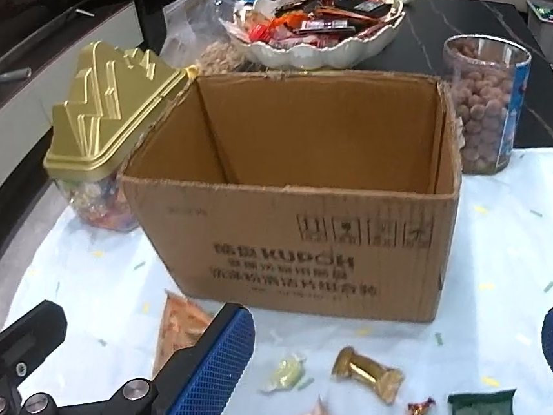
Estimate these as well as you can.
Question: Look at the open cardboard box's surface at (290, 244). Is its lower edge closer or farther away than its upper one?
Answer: farther away

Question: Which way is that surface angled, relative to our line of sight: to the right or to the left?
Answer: to the left

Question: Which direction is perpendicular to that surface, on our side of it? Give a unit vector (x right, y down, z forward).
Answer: [-0.26, 0.72, -0.64]

